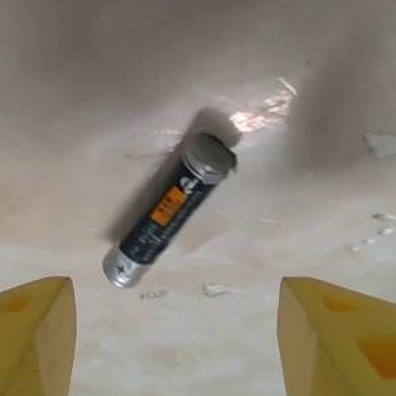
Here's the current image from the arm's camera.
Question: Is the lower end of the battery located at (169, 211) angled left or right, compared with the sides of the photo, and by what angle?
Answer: 39° left.

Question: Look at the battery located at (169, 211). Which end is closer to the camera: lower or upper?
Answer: The upper end.

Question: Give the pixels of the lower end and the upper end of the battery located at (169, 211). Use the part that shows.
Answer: (112, 282) and (223, 143)

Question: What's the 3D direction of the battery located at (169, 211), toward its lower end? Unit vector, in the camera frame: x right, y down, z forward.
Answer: [-0.52, 0.61, 0.60]

